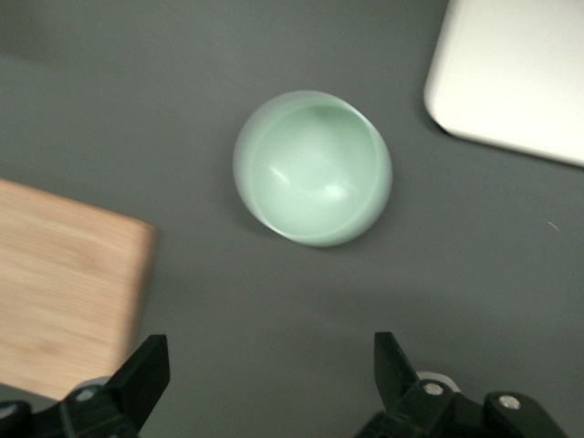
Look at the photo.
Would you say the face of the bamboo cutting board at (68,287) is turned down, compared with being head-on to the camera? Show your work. Normal (right, down, forward): (-0.09, 0.10, -0.99)
Result: Yes.
